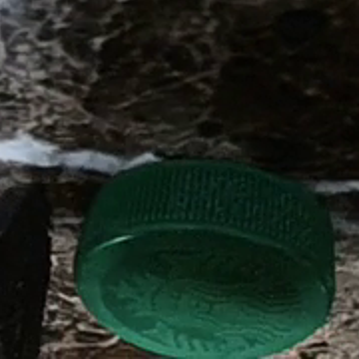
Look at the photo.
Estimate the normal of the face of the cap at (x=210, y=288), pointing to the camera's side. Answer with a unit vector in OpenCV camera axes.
[-0.13, 0.67, -0.73]
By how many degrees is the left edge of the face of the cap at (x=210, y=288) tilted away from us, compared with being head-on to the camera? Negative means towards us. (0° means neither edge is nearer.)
8
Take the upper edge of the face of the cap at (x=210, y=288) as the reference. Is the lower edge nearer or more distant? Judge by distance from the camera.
more distant
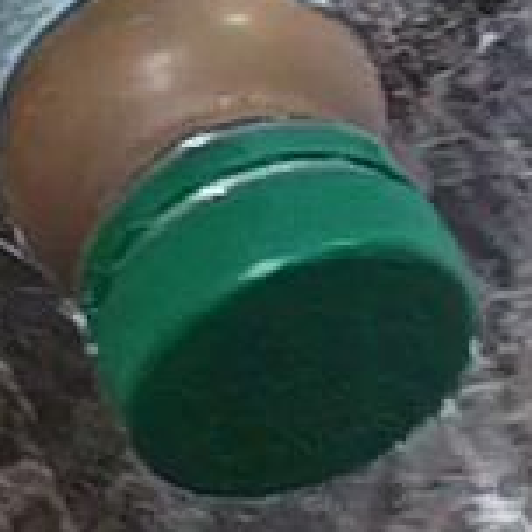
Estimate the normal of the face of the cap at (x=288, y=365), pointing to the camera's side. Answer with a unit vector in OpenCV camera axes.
[0.30, 0.67, -0.68]
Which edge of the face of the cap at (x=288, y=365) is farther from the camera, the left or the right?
right
